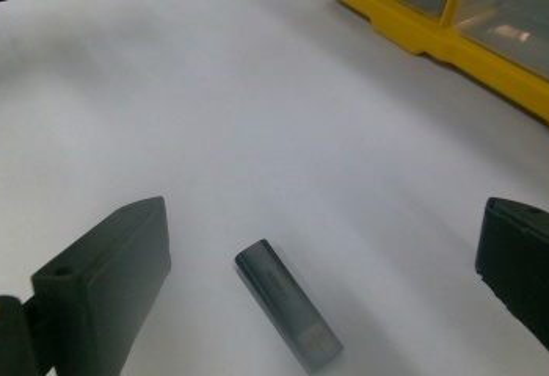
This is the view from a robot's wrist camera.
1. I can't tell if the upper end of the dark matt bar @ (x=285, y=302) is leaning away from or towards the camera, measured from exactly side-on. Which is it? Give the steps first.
Ends: upper (x=248, y=247); lower (x=326, y=363)
Axis, lower to upper (right, down, forward): (-0.55, -0.71, 0.44)
Result: Away
